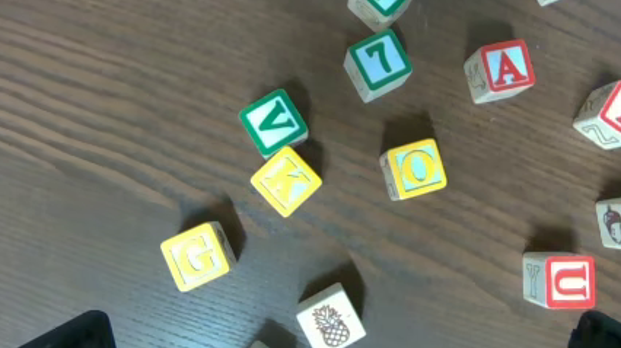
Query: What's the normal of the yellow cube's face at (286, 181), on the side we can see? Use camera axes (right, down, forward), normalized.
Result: x=0.02, y=-0.05, z=-1.00
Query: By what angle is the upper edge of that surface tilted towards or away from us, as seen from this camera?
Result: 2 deg away from us
